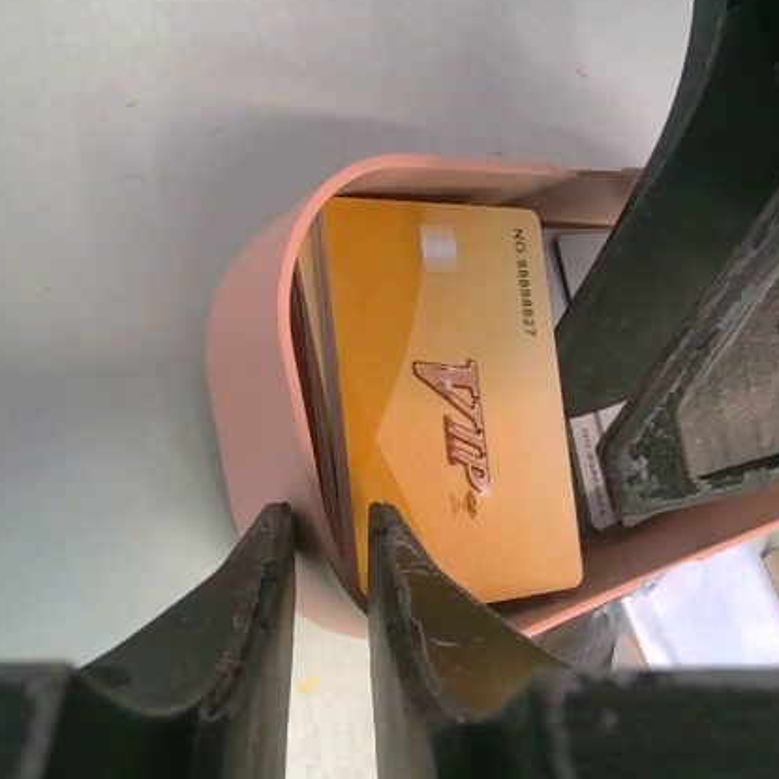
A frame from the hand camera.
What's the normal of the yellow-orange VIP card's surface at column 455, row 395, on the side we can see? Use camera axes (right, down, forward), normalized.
x=0.45, y=-0.14, z=-0.88
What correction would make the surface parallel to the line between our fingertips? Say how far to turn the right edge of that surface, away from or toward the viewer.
turn it 23° toward the viewer
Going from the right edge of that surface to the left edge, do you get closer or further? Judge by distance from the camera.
closer
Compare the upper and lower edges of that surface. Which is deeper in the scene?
upper
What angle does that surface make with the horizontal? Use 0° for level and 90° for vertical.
10°
